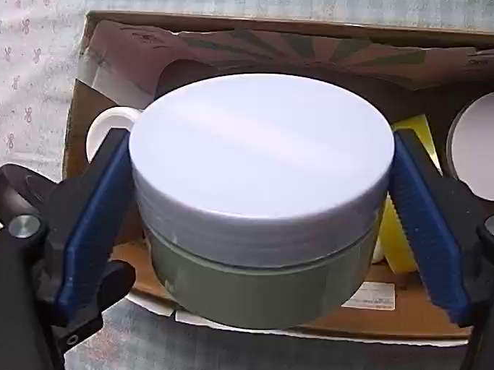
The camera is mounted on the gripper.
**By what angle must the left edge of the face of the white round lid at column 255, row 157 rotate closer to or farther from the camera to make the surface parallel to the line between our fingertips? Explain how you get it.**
Normal (right, down, forward): [-0.01, -0.73, -0.68]
Line between the fingertips: [1.00, 0.01, -0.02]
Result: 0 degrees

